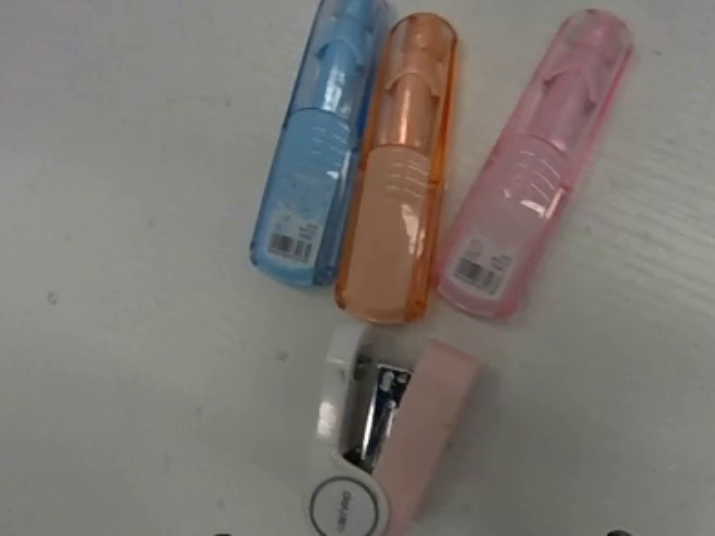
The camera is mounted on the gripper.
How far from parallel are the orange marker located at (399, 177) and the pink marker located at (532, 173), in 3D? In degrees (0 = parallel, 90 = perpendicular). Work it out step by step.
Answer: Ends: upper (429, 14); lower (373, 322)
Axis, lower to upper (right, down, forward): x=0.18, y=-0.98, z=0.06
Other ends: upper (608, 12); lower (467, 312)
Other axis, lower to upper: x=0.41, y=-0.91, z=-0.02
Result: 14°.
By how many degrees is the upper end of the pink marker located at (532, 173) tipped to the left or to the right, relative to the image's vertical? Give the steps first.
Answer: Ends: upper (608, 12); lower (467, 312)
Result: Right by 25°.
